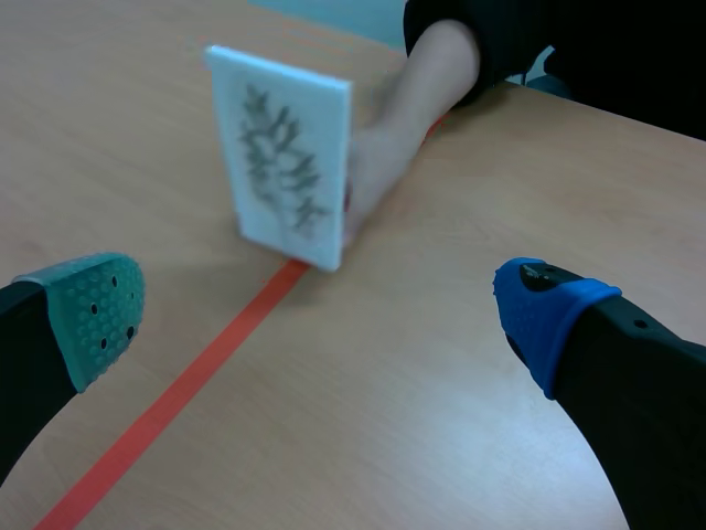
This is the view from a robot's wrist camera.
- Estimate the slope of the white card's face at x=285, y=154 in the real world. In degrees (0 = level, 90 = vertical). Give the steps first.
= Normal (right, down, forward): [-0.40, 0.65, -0.64]
Up: [0.01, -0.61, -0.79]
Result: 84 deg
